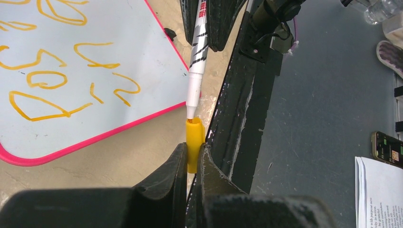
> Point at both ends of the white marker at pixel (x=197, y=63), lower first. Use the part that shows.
(x=190, y=119) and (x=204, y=0)
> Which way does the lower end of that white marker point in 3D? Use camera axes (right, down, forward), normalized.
x=-0.12, y=0.97, z=0.23
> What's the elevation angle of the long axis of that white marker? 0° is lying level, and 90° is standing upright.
30°
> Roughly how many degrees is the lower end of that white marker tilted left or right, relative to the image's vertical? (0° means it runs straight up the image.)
7° left
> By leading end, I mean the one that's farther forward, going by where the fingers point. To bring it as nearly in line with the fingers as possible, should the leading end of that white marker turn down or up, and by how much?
Turn it 56° down
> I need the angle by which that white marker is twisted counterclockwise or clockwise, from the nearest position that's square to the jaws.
8° clockwise
